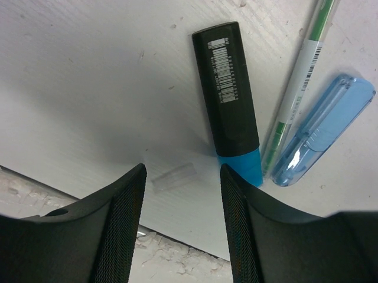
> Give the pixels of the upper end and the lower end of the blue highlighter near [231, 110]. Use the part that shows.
[212, 27] and [247, 188]
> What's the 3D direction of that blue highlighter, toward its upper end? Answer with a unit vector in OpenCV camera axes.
[-0.28, -0.85, -0.44]
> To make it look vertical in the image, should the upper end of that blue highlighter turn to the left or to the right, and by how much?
Turn it 12° right.
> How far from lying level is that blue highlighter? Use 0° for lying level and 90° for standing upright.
3°.
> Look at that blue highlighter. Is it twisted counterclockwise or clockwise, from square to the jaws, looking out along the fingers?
CCW.
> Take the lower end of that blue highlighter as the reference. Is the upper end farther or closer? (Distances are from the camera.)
Closer.
